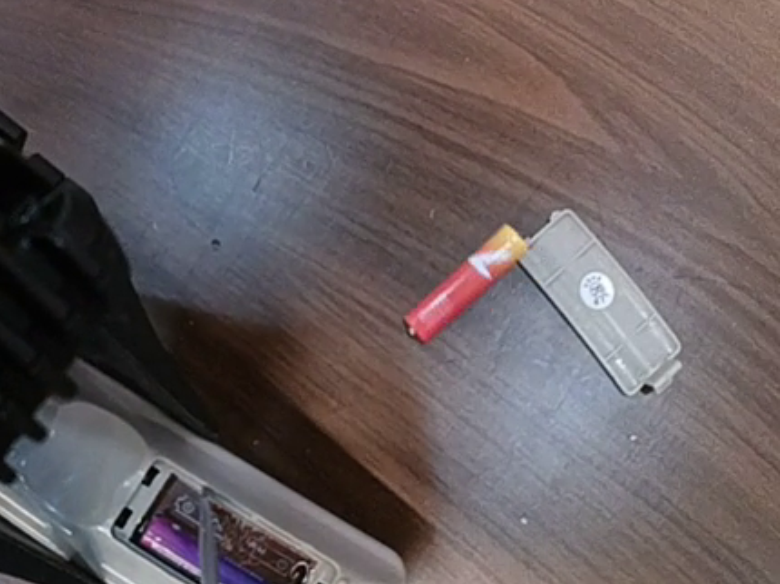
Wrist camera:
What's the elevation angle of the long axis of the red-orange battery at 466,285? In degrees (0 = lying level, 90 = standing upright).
5 degrees.
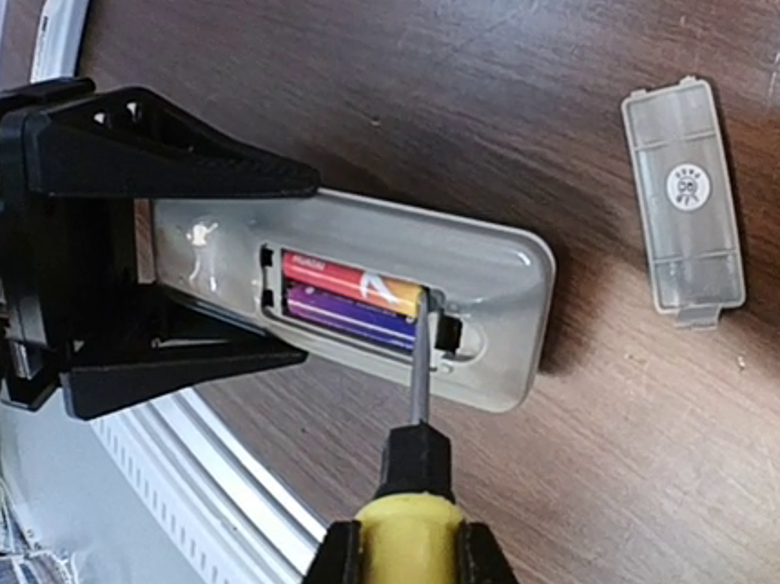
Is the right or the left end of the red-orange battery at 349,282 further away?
The left end.
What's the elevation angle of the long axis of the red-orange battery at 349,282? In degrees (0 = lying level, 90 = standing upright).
15 degrees.
